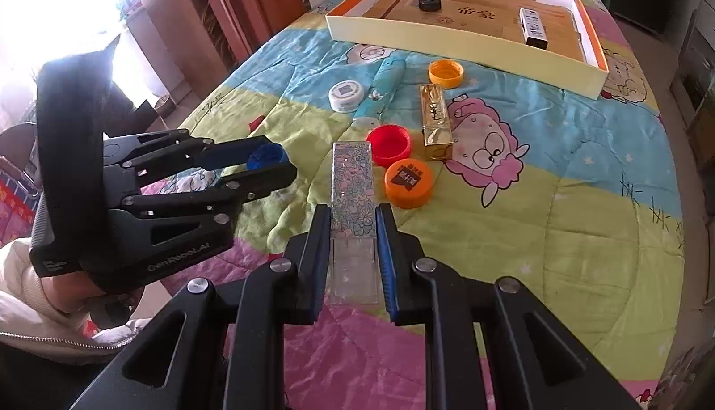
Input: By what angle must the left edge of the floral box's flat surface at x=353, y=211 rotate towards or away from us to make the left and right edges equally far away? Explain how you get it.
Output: Normal (right, down, forward): (-0.03, -0.34, -0.94)
Result: Turn it towards us by 3°
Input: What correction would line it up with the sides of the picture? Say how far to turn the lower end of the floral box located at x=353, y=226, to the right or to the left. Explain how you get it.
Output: Ends: lower x=356, y=312; upper x=350, y=140
Result: Turn it to the left by 2°
